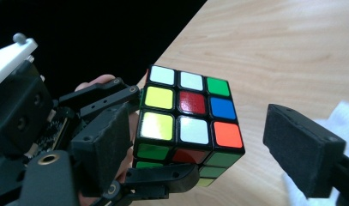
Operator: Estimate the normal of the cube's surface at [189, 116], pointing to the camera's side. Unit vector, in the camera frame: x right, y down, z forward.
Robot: (0.19, -0.63, -0.75)
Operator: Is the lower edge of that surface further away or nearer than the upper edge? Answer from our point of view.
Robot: Nearer
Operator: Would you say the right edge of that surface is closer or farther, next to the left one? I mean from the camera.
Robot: Farther
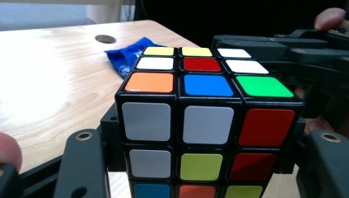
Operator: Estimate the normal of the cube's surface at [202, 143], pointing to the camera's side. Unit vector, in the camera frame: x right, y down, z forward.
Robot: (-0.03, 0.45, -0.89)
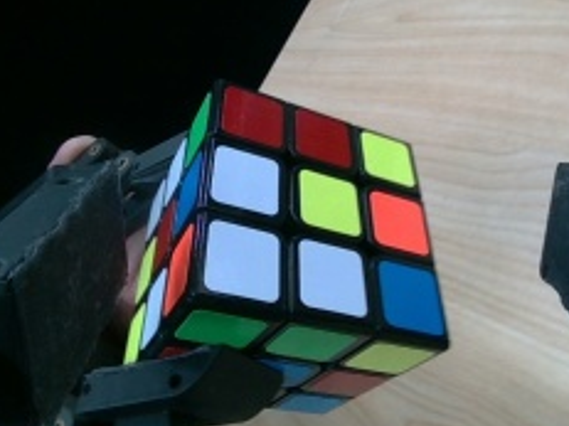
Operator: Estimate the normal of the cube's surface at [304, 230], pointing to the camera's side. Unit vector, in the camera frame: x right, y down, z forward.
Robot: (0.37, -0.52, -0.77)
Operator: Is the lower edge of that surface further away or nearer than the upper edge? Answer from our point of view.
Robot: Nearer
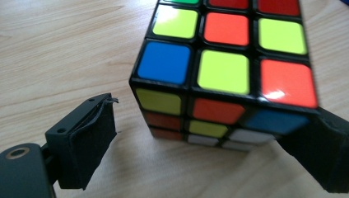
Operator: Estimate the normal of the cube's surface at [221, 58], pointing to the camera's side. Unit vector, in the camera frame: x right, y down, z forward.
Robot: (-0.02, -0.41, -0.91)
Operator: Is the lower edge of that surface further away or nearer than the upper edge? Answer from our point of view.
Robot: Nearer
